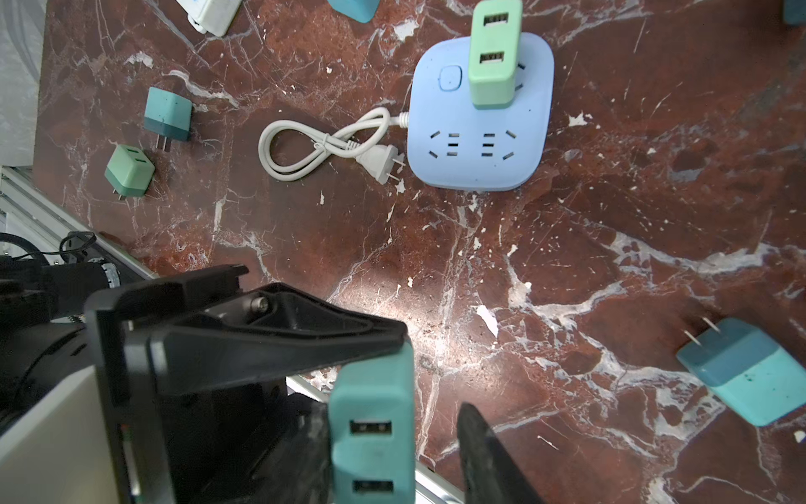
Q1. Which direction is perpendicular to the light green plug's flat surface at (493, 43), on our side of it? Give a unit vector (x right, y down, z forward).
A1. (-0.32, 0.11, -0.94)

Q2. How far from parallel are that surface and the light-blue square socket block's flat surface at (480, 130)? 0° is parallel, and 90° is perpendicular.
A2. 2 degrees

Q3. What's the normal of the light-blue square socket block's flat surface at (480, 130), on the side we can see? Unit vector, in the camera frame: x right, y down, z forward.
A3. (-0.30, 0.09, -0.95)

